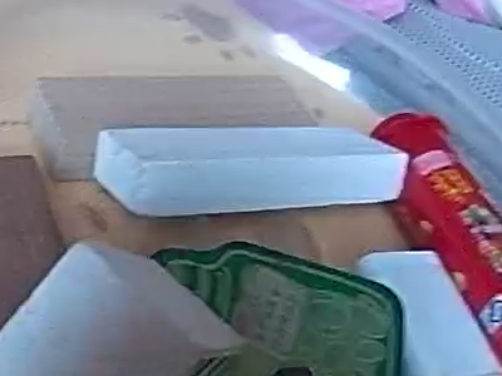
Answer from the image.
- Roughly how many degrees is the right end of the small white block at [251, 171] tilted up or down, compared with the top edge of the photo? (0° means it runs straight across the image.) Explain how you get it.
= Ends: right [405, 169]; left [95, 174]
Result: up by 1°
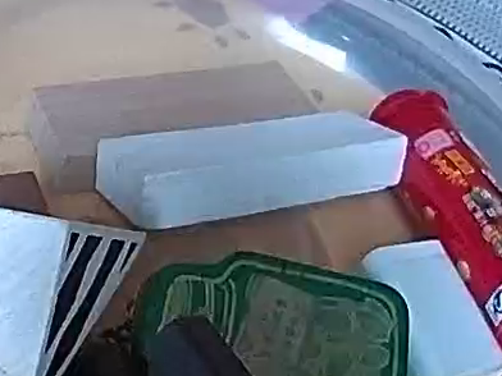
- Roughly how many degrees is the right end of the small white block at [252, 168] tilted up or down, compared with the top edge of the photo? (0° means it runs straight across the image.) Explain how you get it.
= Ends: right [406, 140]; left [97, 193]
Result: up by 10°
